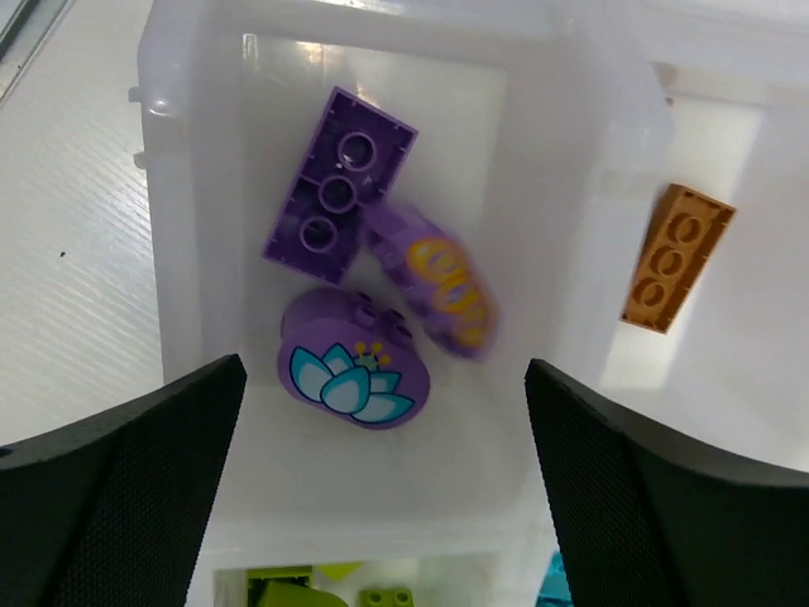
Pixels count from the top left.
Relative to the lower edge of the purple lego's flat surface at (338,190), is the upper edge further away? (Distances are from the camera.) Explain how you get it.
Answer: Normal (right, down, forward): [0.11, 0.38, -0.92]
Result: nope
